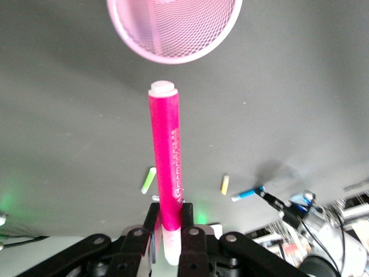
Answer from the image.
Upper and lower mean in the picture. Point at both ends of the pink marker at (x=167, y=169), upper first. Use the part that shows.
(x=161, y=80) and (x=173, y=265)
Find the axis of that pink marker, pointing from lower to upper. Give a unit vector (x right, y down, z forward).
(-0.01, -0.87, -0.48)
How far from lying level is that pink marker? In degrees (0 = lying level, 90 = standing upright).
26°.
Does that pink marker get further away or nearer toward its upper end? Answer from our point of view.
Nearer.
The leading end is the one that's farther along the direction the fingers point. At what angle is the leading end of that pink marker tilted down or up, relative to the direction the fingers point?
65° down.
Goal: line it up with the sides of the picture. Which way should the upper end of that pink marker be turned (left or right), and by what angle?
Turn it 4° right.
